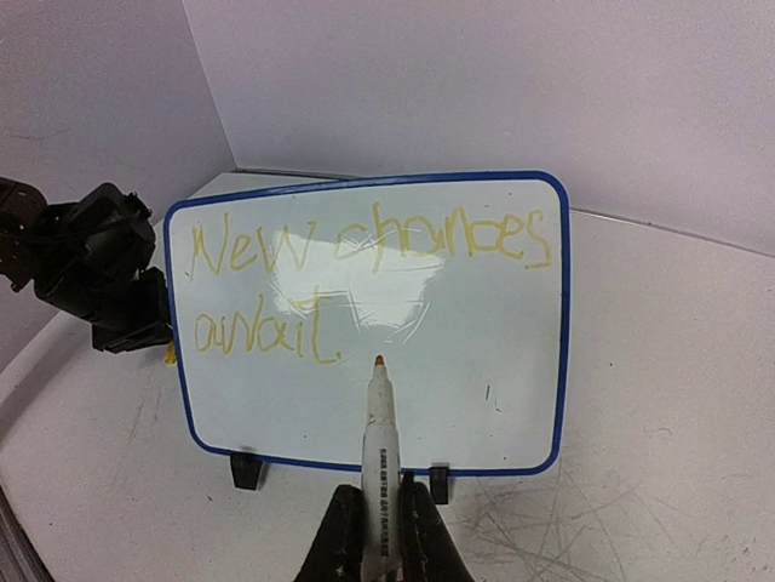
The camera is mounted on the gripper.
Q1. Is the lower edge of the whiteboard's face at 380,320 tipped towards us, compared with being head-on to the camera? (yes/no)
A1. no

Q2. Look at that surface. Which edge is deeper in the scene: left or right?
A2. left

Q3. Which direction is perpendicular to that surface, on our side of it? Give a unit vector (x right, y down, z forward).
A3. [-0.19, 0.13, -0.97]

